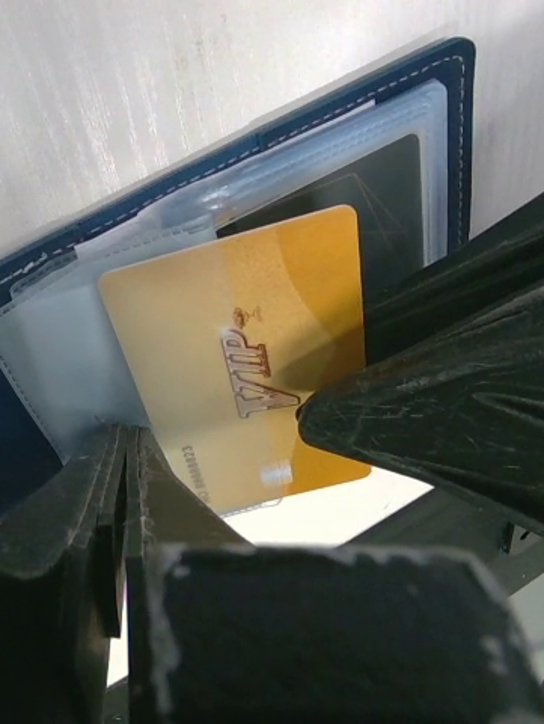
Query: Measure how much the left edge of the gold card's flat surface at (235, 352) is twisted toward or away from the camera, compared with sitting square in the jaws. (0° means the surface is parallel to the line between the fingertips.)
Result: 3° toward the camera
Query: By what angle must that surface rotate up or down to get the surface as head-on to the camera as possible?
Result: Turn it 33° up
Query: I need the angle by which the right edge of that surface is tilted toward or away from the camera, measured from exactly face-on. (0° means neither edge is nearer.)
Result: 11° away from the camera
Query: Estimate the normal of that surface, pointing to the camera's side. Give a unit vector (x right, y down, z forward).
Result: [0.21, 0.56, -0.80]
